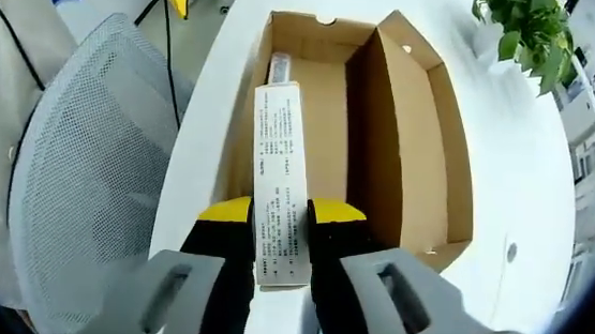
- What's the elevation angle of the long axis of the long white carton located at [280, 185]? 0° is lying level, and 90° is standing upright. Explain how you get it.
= Ends: lower [281, 286]; upper [278, 83]
Axis, upper to lower (right, down, forward): [0.04, 0.97, -0.24]
Up: [0.09, -0.26, -0.96]
Result: 1°
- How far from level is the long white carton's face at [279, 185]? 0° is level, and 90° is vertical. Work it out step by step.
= Normal (right, down, forward): [-0.01, -0.23, -0.97]
Up: [0.09, -0.26, -0.96]
Result: 6°
